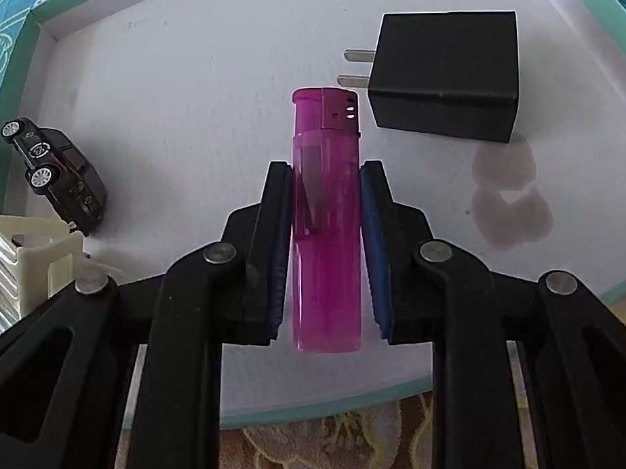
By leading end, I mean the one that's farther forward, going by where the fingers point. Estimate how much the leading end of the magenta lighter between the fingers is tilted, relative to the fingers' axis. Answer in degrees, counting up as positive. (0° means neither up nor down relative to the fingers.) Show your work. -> Ends: upper (328, 87); lower (325, 353)
Axis, lower to upper (right, down, forward): [0.01, -1.00, -0.05]
Fingers: [0.01, -0.61, 0.79]
Result: 55
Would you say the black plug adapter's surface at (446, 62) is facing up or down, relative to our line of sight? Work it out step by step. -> Normal (right, down, forward): [-0.31, -0.20, -0.93]
Result: Up
